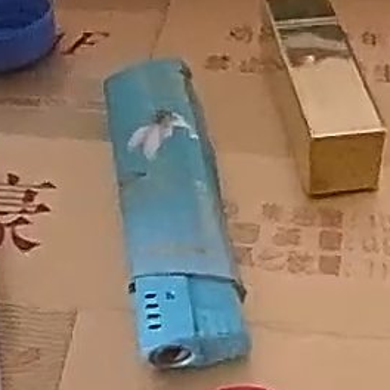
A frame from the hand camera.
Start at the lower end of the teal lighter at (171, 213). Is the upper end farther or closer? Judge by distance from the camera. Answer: farther
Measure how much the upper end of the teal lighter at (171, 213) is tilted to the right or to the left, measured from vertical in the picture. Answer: to the left by 10 degrees
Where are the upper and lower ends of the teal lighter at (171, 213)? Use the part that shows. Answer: (144, 60) and (199, 366)
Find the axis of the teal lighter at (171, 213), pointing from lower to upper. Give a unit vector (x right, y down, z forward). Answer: [-0.16, -0.77, 0.62]
